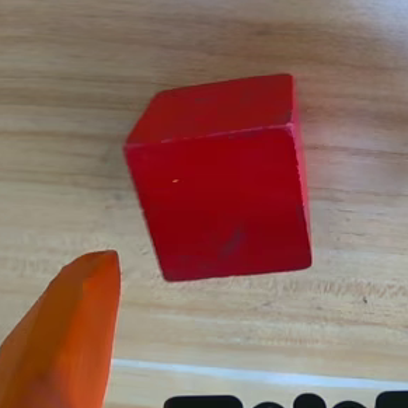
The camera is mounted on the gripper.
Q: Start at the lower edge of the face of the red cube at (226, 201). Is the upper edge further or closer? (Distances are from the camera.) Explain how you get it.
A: Normal (right, down, forward): (-0.14, 0.51, -0.85)
Result: Closer.
